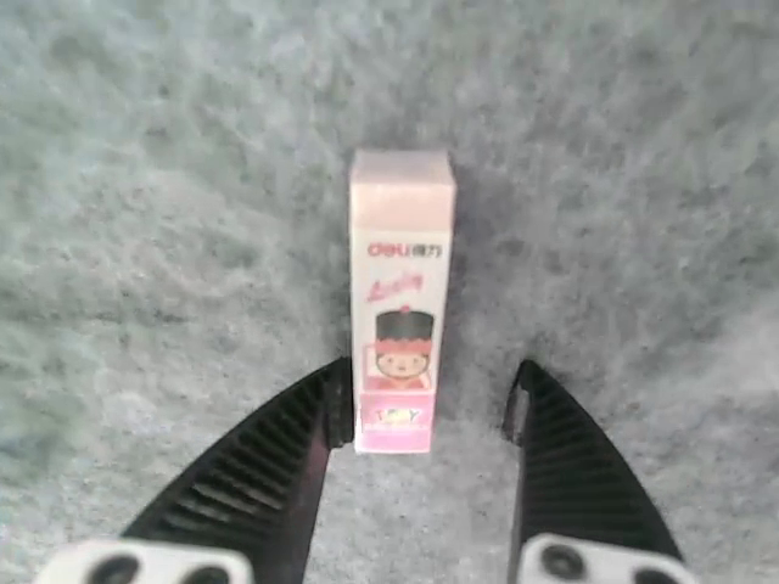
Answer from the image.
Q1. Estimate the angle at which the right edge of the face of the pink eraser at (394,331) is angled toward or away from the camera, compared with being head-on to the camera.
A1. 3 deg toward

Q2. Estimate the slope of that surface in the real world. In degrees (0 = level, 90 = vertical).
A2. 7 deg

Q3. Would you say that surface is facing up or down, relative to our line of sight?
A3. down

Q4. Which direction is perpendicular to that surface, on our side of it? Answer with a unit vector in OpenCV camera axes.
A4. (-0.04, 0.64, -0.77)

